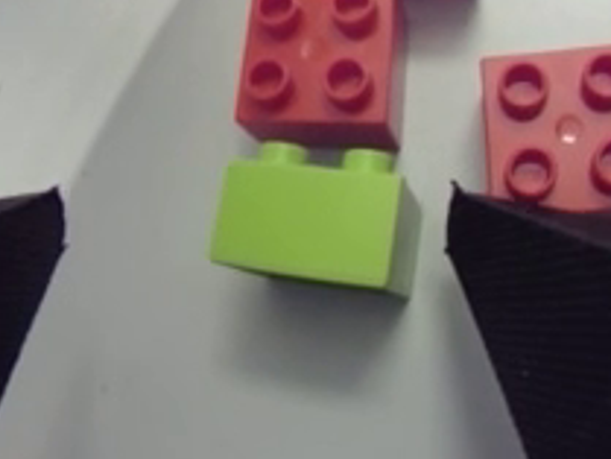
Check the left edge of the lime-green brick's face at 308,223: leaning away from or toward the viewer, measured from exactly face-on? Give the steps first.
Normal (right, down, forward): x=-0.26, y=-0.18, z=-0.95
Result: Away
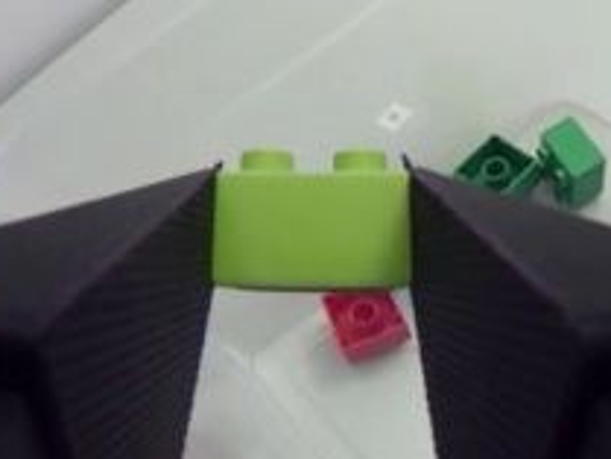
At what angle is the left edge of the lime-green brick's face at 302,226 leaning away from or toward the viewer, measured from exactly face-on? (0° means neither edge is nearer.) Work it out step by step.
Normal (right, down, forward): x=0.00, y=0.10, z=-1.00
Result: 0°
